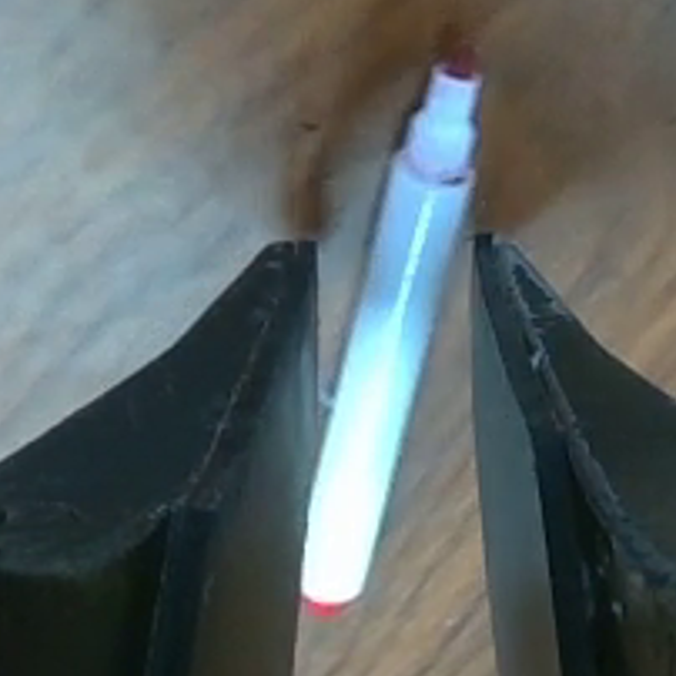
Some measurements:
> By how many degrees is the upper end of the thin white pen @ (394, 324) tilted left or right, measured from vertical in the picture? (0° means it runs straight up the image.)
Right by 15 deg
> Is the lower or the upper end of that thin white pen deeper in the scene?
The lower end
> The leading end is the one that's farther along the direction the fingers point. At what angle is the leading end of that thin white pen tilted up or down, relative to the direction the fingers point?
Up by 66 deg
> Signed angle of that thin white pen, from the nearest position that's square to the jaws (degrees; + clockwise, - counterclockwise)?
14
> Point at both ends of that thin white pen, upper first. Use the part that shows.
(466, 51) and (318, 613)
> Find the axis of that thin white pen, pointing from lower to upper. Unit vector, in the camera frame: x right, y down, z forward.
x=0.19, y=-0.79, z=-0.58
